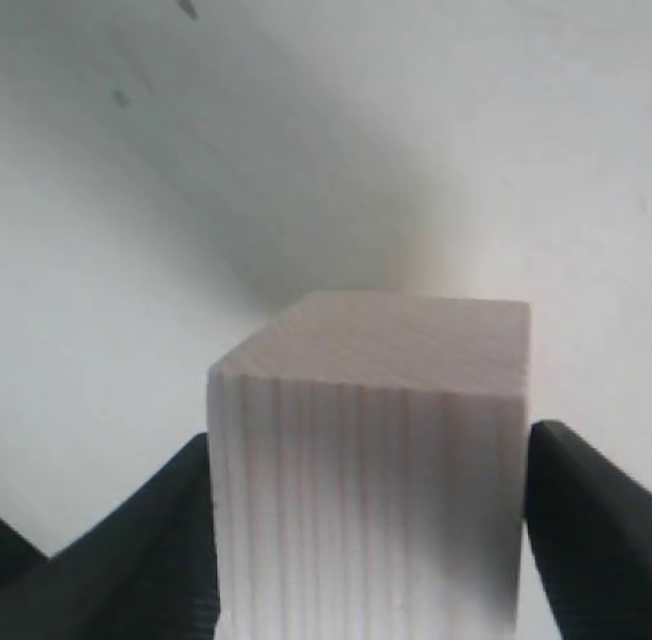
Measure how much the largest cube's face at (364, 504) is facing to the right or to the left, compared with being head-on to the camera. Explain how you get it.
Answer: Normal (right, down, forward): x=-0.22, y=0.24, z=-0.94
Result: 11 degrees to the left
